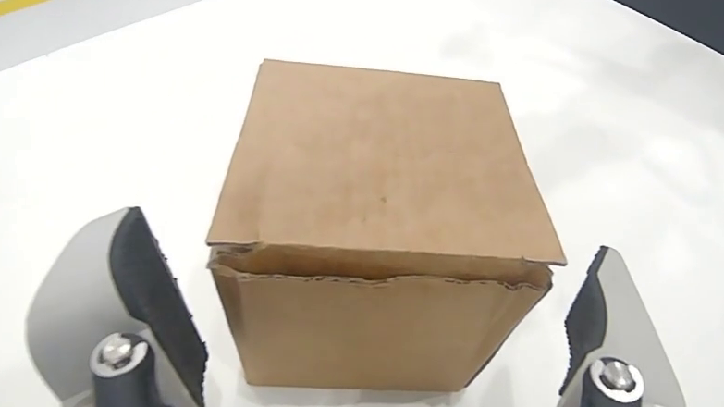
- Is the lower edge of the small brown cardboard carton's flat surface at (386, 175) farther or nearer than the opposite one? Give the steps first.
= Normal (right, down, forward): [0.09, -0.69, -0.72]
Result: nearer
